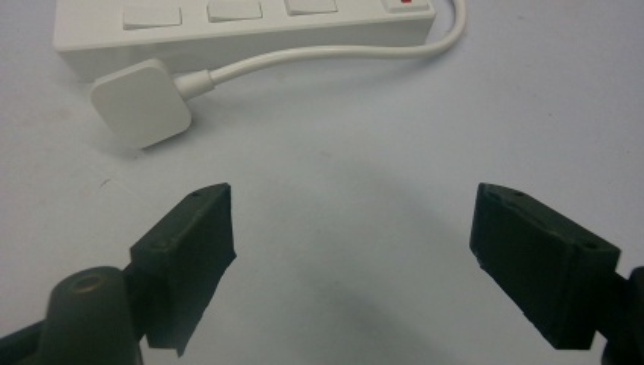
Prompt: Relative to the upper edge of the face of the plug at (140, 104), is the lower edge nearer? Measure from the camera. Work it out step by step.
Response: Normal (right, down, forward): [0.41, 0.54, -0.74]
Result: nope

